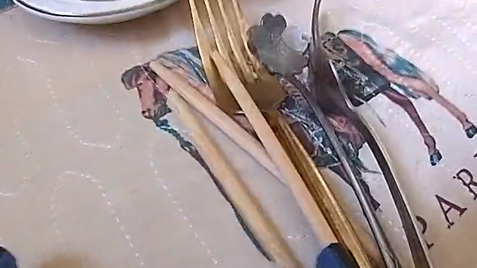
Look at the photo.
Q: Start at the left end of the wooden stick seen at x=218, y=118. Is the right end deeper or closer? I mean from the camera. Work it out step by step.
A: Ends: right x=283, y=177; left x=152, y=61
Axis, left to right (right, down, forward): [0.70, 0.61, -0.37]
Result: Closer
